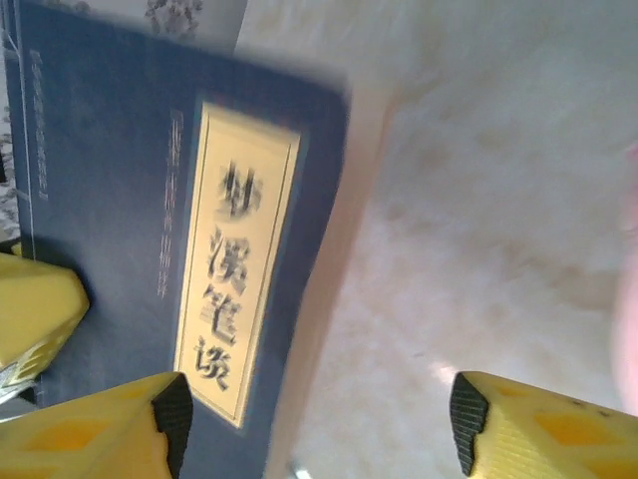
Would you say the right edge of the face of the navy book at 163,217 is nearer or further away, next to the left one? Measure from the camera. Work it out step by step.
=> Normal (right, down, forward): x=-0.46, y=0.26, z=-0.85
Result: Nearer
